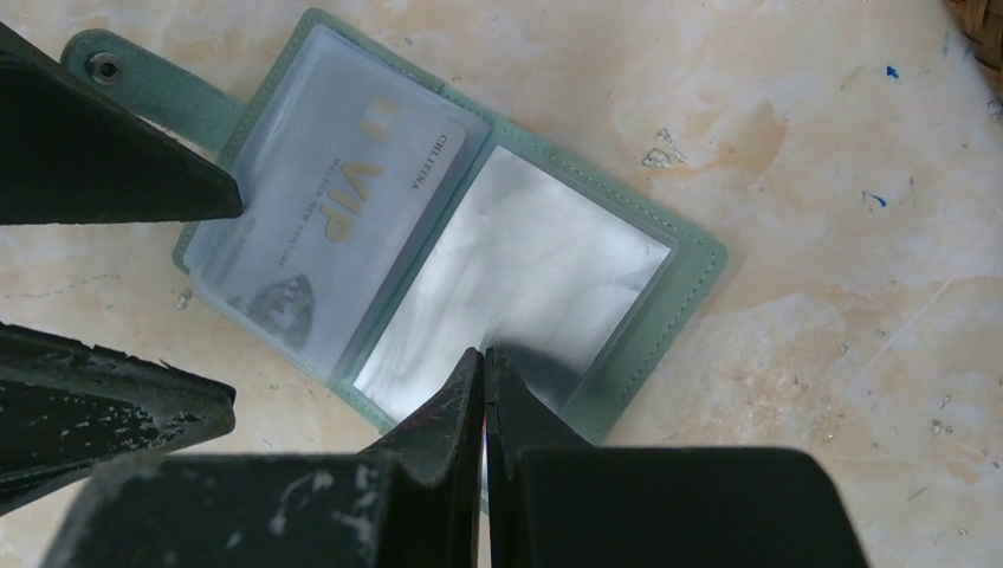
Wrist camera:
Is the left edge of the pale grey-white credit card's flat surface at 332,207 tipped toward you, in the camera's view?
no
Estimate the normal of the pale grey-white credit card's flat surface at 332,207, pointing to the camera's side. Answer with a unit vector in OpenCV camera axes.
[-0.20, -0.02, -0.98]
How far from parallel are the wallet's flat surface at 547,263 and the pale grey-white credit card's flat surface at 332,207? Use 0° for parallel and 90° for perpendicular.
6°
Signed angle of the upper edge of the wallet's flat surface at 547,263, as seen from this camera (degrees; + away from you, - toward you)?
3
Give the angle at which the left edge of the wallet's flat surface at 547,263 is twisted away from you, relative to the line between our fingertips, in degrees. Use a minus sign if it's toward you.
6
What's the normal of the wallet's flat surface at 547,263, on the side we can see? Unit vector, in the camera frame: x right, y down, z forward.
[-0.10, -0.02, -0.99]
